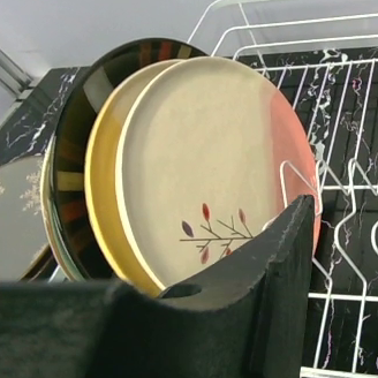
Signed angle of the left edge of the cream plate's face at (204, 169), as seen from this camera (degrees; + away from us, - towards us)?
-41
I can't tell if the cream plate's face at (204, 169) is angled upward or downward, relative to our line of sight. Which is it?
upward
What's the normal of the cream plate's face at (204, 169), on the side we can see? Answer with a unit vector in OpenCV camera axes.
(0.62, -0.13, -0.77)
